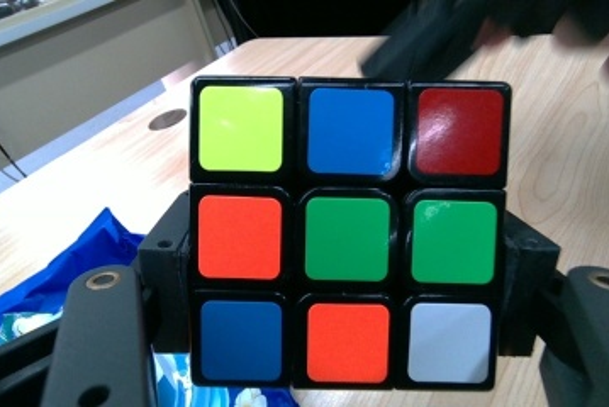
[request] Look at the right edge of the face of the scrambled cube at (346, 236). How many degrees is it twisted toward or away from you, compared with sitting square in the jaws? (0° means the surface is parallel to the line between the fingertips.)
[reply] 2 deg toward me.
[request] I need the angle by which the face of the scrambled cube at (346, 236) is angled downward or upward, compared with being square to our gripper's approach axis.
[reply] 15 deg upward.
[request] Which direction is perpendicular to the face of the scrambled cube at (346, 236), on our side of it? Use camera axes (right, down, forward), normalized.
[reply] [0.00, 0.06, -1.00]
